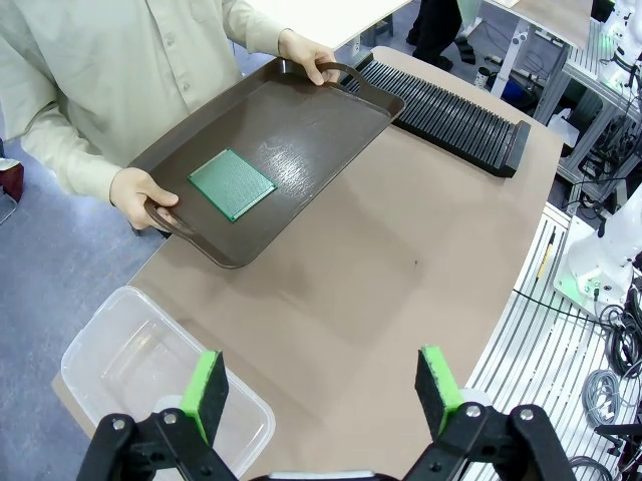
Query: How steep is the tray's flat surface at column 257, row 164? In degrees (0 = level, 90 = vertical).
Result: 5°
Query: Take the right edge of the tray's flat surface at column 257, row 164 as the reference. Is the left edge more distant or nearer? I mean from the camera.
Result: More distant
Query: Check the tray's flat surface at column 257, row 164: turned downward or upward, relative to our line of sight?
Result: Up
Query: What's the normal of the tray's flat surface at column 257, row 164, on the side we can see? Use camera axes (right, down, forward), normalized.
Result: [-0.08, -0.49, -0.87]
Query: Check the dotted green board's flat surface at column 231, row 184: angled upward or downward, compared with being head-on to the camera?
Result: Up
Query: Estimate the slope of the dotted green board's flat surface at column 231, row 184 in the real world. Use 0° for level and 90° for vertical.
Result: 4°
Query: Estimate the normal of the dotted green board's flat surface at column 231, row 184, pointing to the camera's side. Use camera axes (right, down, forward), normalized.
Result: [-0.06, -0.49, -0.87]
